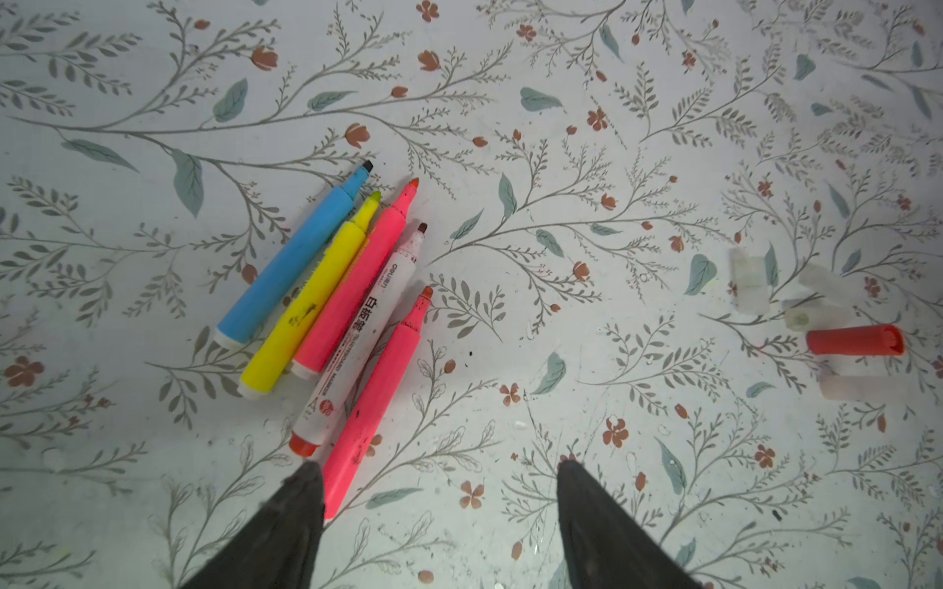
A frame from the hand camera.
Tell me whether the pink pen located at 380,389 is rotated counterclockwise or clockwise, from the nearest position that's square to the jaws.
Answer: clockwise
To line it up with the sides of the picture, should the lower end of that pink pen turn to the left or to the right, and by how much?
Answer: turn it 26° to the right
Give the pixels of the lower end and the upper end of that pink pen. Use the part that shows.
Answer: 317,516 and 431,287
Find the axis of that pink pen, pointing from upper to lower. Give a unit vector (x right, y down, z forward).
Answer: [-0.41, 0.86, -0.30]
